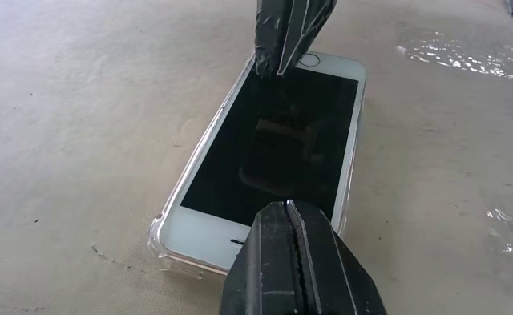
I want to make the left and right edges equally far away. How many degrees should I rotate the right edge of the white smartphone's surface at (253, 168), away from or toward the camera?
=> Turn it toward the camera by 2°
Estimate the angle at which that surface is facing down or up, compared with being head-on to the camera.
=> Up by 38°
